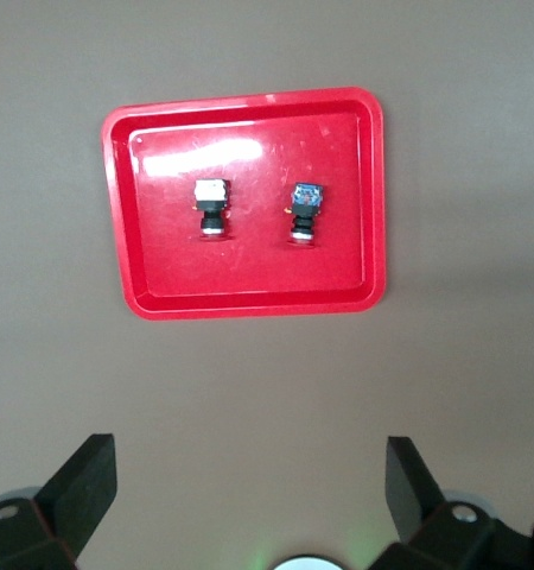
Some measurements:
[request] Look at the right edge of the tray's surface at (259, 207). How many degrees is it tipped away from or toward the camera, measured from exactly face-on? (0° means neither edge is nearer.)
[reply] 6 degrees toward
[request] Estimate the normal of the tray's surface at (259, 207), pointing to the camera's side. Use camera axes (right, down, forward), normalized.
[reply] [-0.09, 0.23, -0.97]
